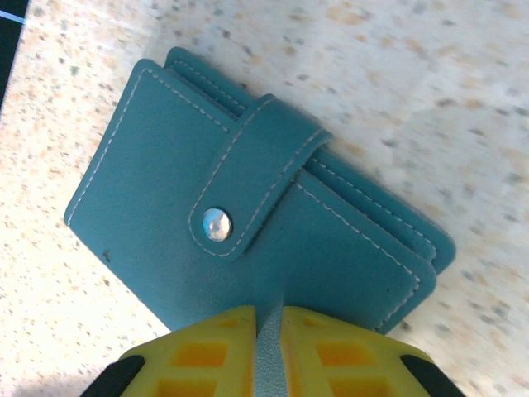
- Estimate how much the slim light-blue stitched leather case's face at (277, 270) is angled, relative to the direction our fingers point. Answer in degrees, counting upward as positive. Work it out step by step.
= Normal (right, down, forward): x=-0.36, y=0.07, z=-0.93
Fingers: x=0.01, y=-0.43, z=0.90
Result: 22
